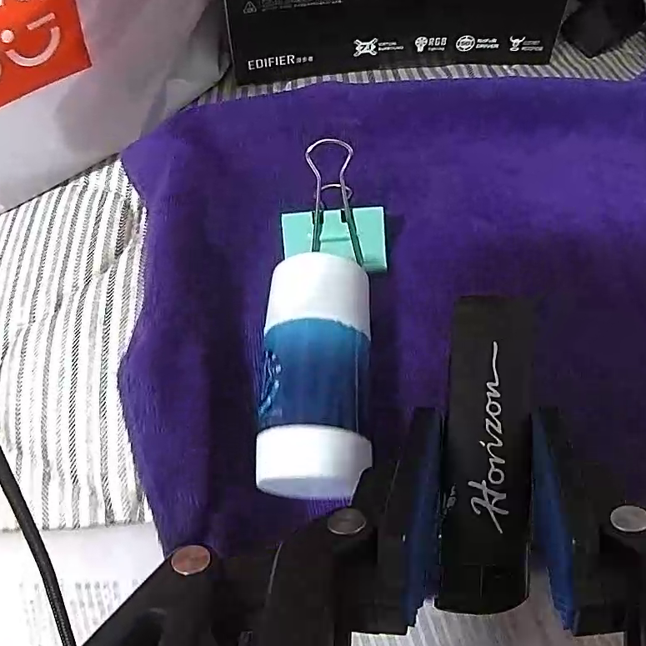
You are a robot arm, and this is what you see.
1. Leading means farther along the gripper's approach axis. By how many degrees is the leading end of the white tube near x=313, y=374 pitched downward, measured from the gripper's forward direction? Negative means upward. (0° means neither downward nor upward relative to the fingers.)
-43
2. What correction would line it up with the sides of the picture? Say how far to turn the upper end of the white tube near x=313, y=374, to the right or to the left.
turn it 2° left
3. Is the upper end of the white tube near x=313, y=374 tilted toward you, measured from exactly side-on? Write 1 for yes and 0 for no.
0
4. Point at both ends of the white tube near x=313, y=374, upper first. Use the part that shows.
x=321, y=248 and x=312, y=500
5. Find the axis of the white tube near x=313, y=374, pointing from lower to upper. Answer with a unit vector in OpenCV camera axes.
x=0.05, y=-0.87, z=0.49
